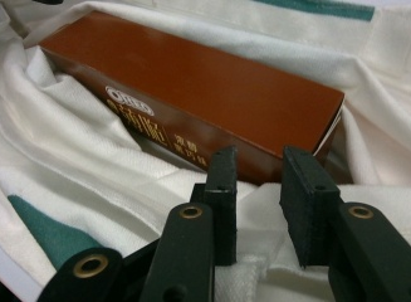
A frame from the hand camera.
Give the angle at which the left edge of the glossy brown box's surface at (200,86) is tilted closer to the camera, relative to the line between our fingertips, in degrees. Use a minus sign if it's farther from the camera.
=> -6
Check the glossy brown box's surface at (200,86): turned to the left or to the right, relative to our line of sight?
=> Left
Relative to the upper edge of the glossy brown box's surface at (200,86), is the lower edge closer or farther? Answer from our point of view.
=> Closer
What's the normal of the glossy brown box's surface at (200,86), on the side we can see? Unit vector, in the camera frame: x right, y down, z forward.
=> x=-0.19, y=-0.55, z=-0.82
